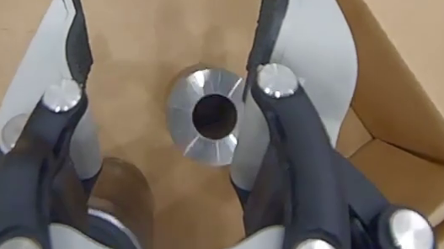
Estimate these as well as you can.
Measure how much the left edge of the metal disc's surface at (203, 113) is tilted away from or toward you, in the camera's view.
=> 0 degrees.
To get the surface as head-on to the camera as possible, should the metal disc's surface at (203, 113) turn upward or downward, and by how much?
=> Turn it upward by 7 degrees.
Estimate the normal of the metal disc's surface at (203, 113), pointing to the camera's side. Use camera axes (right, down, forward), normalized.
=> (0.05, 0.14, -0.99)
